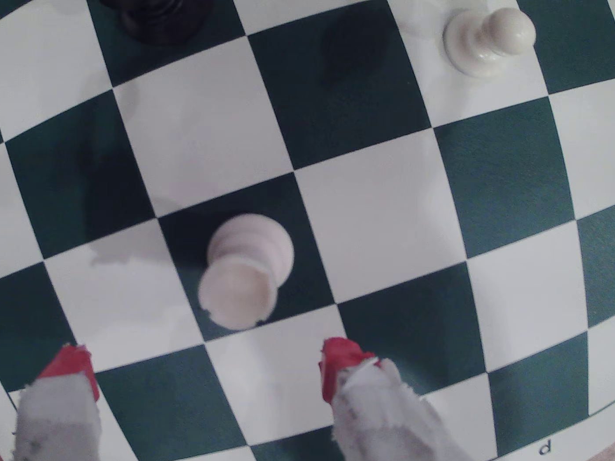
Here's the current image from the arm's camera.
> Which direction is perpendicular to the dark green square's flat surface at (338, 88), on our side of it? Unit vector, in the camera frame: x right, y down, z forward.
x=0.02, y=0.21, z=-0.98
